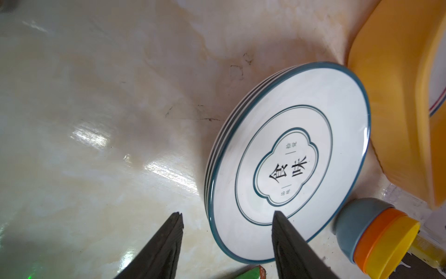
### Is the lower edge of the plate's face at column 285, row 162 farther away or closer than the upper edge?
farther away

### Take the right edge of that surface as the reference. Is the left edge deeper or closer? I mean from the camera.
closer

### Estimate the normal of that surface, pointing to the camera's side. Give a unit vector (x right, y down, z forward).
x=0.38, y=0.34, z=-0.86

